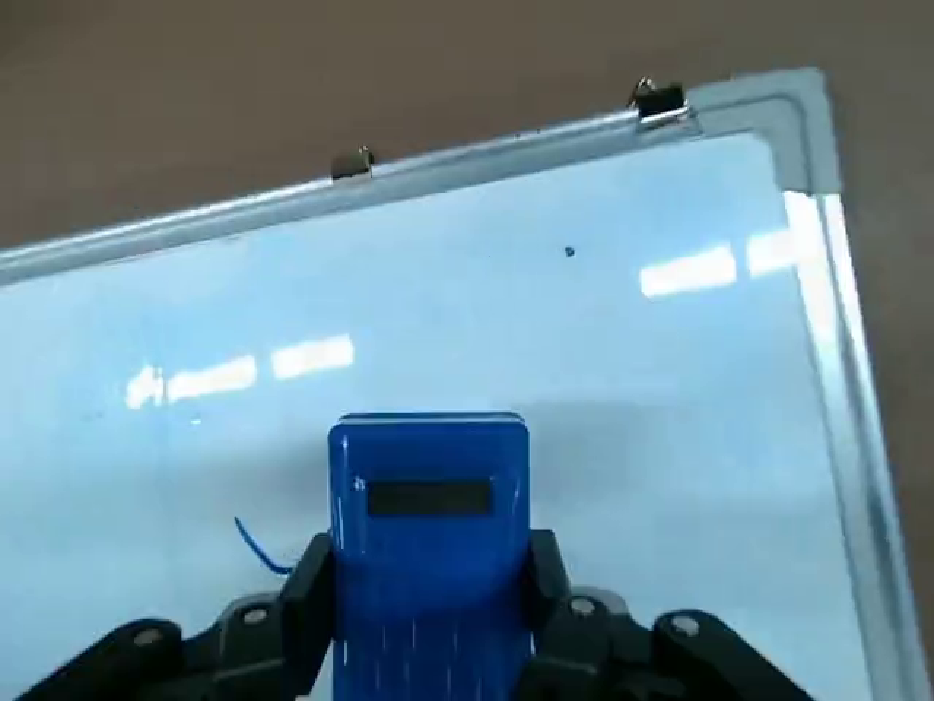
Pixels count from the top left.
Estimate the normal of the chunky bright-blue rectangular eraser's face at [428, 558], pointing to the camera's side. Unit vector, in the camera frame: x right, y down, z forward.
x=0.02, y=-0.01, z=-1.00
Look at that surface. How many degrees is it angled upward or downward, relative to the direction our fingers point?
Up by 7°.
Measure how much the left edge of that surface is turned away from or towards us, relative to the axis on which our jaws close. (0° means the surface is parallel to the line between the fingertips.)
Towards by 2°.
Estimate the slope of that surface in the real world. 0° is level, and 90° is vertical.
12°.
